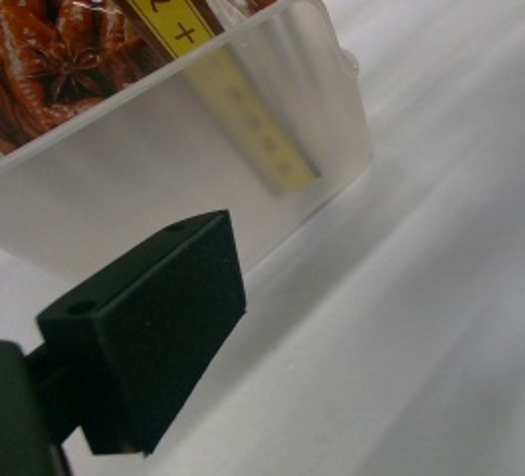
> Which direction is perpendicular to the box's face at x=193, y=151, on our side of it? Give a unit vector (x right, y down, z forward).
[0.54, 0.54, -0.65]
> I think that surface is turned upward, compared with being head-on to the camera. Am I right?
nope
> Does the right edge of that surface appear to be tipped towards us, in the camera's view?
nope
